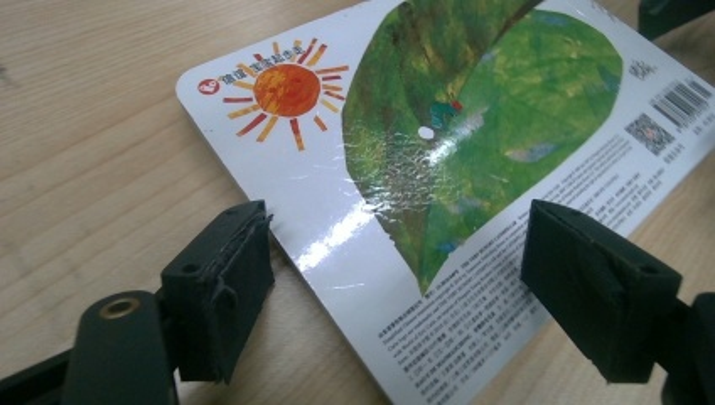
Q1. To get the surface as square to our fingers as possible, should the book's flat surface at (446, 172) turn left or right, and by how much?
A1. Turn it 11 deg left.

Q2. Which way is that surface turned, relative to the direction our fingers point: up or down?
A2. Up.

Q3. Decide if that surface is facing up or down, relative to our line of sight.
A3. Up.

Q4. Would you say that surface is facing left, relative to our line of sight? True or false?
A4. False.

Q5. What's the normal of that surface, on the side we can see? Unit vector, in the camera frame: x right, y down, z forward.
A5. x=0.14, y=-0.42, z=-0.90

